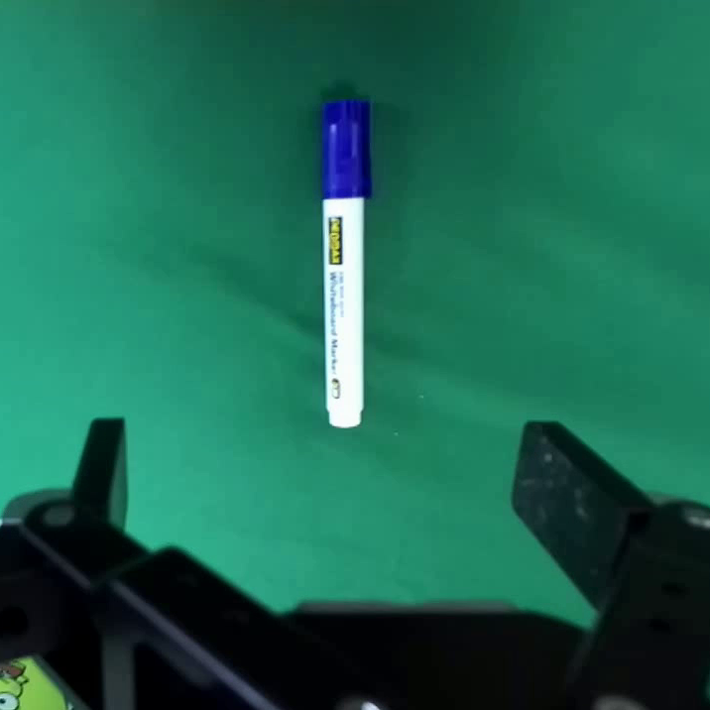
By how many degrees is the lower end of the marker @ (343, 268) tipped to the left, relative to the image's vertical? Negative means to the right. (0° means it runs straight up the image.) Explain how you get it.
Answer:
Ends: lower (341, 427); upper (344, 101)
Result: 1
